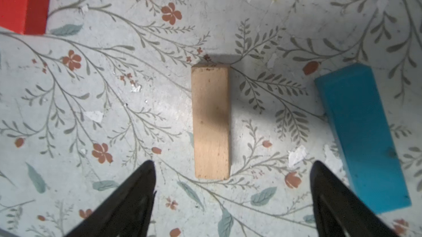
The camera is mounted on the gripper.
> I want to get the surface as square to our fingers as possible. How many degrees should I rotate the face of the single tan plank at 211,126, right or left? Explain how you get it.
Normal (right, down, forward): [-0.20, 0.41, -0.89]
Fingers: [0.08, -0.67, 0.74]
Result: turn it 6 degrees right
